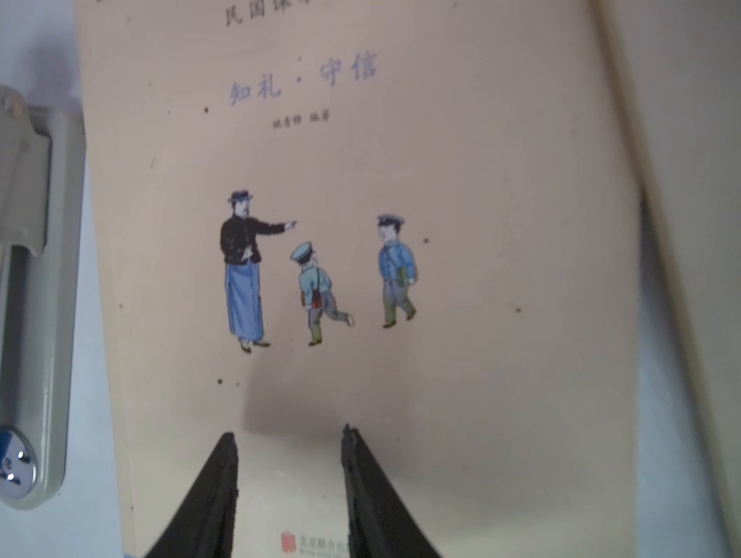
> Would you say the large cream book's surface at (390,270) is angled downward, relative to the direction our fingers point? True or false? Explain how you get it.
Normal (right, down, forward): [0.00, 0.08, -1.00]
Fingers: [-0.22, -0.46, 0.86]
Result: False.
